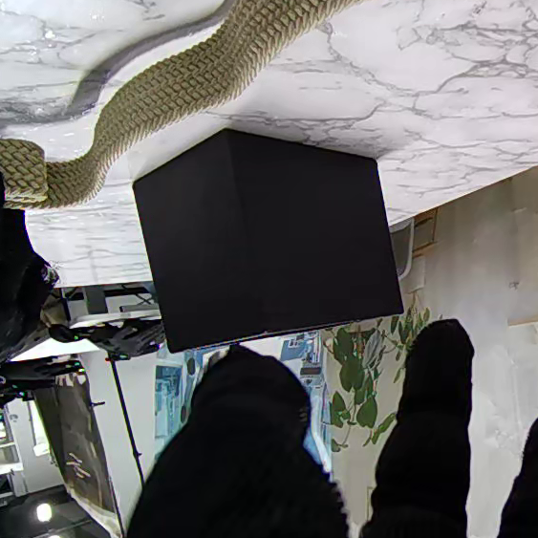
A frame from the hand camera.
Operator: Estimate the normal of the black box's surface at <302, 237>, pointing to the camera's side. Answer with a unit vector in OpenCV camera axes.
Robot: x=0.51, y=-0.16, z=-0.84
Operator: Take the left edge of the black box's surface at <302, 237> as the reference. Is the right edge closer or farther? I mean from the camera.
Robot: Farther.
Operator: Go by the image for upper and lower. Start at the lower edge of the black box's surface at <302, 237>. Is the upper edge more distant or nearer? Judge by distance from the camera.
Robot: More distant.
